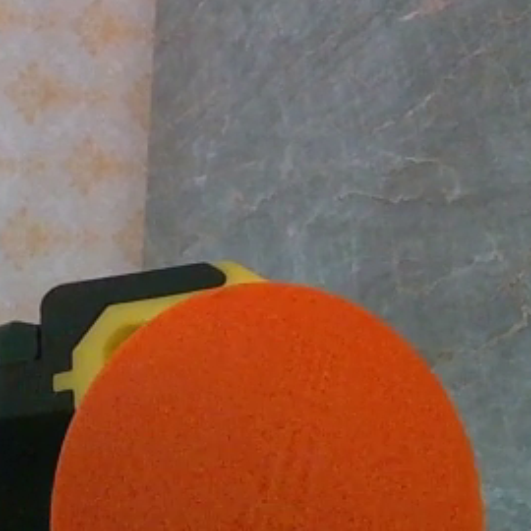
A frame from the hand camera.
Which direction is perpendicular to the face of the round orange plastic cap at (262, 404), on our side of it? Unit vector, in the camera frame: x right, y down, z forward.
[0.11, -0.29, -0.95]
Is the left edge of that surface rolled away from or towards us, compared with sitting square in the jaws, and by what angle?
towards us by 5 degrees
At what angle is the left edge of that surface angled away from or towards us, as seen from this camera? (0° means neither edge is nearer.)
towards us by 6 degrees
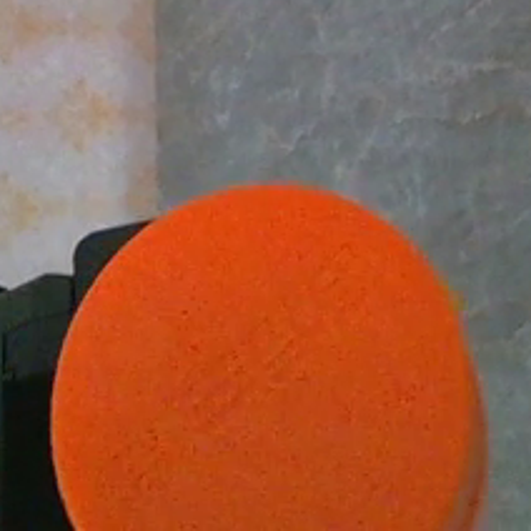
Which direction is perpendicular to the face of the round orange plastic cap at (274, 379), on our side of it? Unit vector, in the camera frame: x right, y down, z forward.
[-0.16, -0.35, -0.92]
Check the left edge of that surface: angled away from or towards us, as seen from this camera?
away from us
